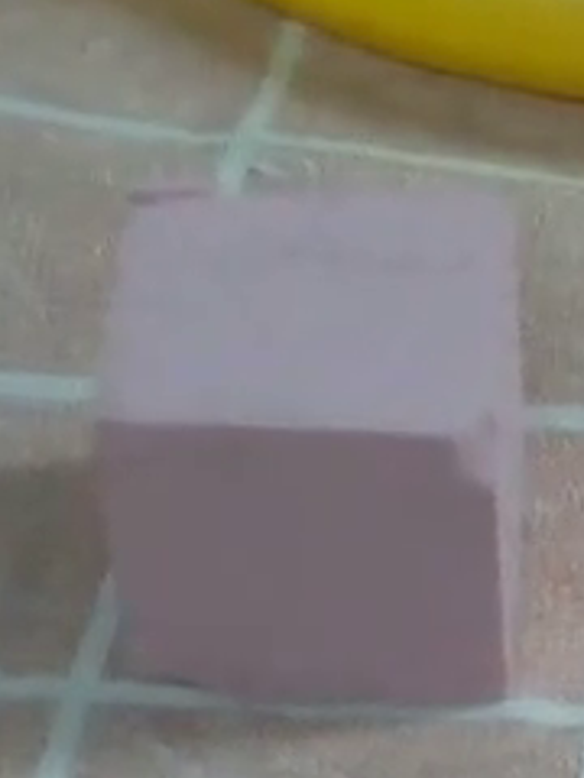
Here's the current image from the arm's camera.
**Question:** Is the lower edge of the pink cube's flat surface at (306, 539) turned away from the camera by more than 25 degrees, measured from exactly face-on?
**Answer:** yes

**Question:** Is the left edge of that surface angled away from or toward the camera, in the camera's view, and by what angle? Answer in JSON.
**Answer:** {"direction": "away", "degrees": 11}

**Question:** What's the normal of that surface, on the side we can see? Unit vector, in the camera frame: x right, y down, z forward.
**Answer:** (-0.15, 0.66, -0.73)

